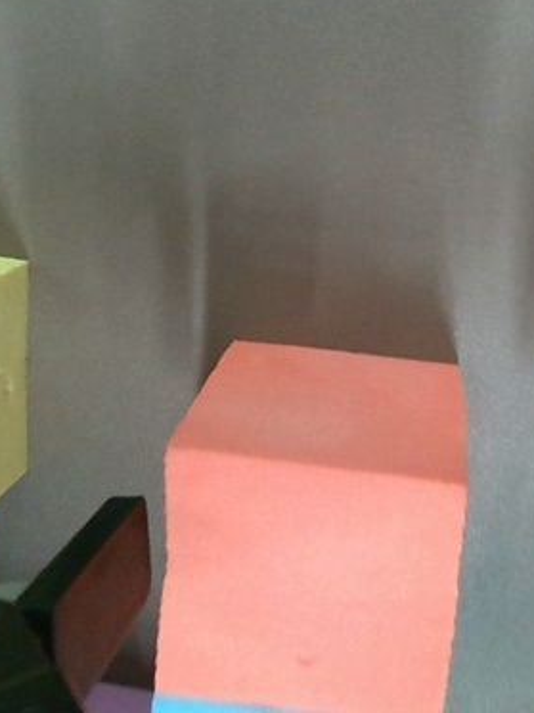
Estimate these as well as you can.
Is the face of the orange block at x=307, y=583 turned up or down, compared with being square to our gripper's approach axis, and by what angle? 8° down
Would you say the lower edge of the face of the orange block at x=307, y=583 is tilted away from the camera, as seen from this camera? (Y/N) Y
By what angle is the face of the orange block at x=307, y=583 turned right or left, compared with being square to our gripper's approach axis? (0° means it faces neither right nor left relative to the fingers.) 0°
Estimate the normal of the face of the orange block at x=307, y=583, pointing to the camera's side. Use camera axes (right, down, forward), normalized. x=-0.19, y=0.34, z=-0.92
